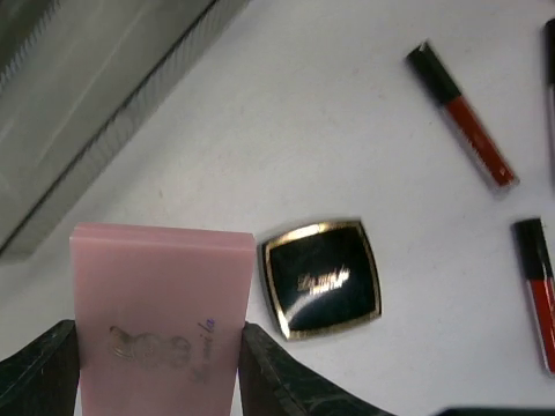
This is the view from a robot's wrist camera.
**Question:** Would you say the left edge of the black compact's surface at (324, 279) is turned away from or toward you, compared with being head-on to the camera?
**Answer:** toward

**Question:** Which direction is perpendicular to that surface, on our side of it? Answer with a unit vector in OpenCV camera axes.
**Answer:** [0.19, -0.07, -0.98]

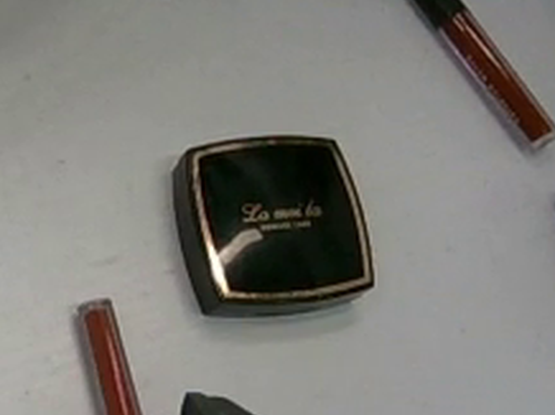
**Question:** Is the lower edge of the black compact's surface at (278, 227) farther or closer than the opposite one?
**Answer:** closer

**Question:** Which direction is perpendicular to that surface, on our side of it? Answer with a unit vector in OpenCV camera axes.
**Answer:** [0.39, -0.37, -0.84]

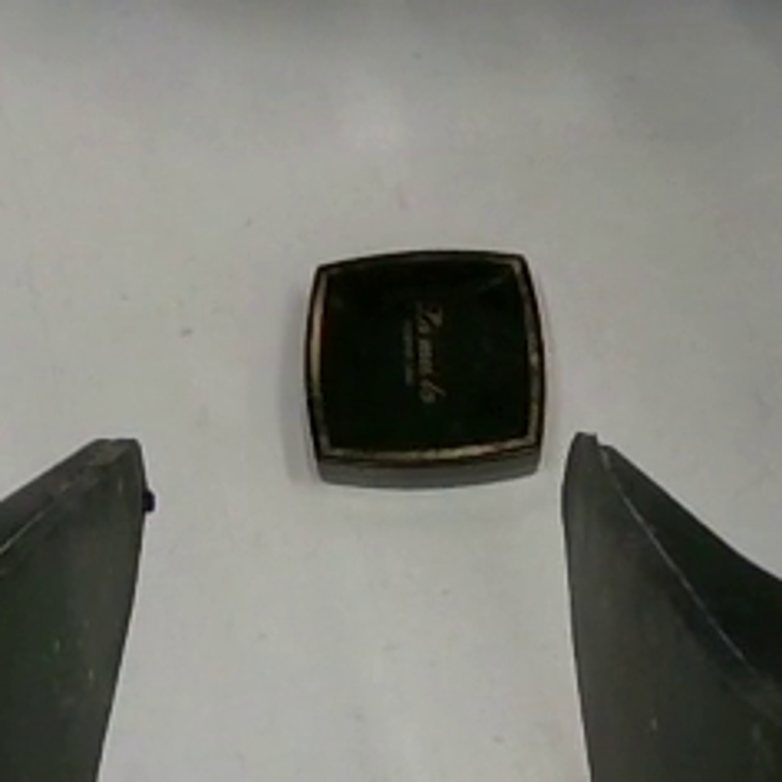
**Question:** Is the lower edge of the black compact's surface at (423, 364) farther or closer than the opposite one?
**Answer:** closer

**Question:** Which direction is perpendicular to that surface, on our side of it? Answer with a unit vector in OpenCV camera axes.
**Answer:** [-0.06, -0.42, -0.91]

